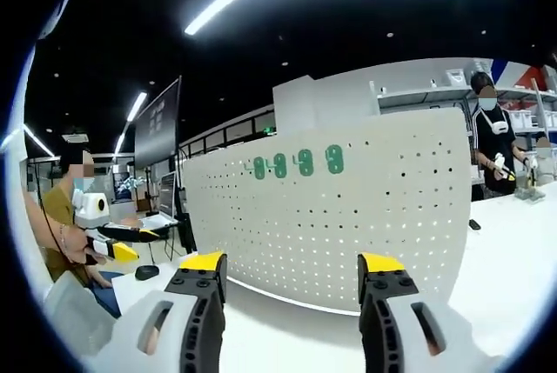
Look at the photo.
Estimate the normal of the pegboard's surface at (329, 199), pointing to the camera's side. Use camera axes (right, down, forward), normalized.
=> x=-0.56, y=0.14, z=-0.82
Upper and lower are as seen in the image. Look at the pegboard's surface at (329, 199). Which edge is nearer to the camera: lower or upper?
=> The upper edge
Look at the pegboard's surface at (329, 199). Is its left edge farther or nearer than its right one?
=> Farther
